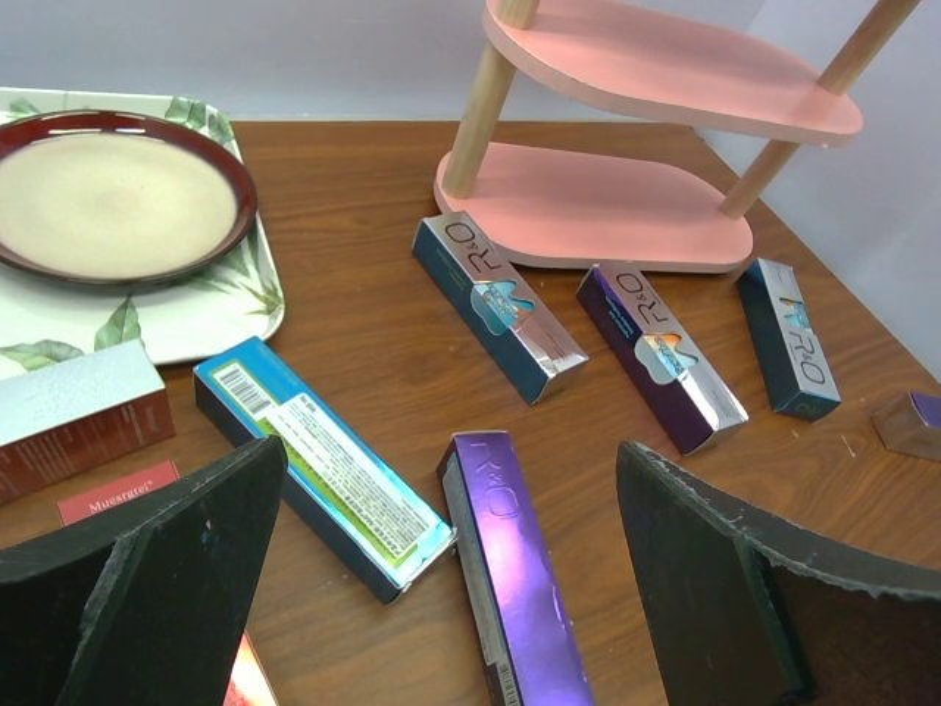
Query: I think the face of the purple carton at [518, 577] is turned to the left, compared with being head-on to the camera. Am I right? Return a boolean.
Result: False
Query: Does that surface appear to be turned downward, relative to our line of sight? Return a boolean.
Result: False
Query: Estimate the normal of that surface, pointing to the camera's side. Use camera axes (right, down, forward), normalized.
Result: (0.27, -0.59, -0.76)
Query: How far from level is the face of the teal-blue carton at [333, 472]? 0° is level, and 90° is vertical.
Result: 0°.
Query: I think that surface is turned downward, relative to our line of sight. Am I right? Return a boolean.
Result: False
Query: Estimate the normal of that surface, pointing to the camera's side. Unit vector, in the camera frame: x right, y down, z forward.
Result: (0.29, -0.59, -0.75)
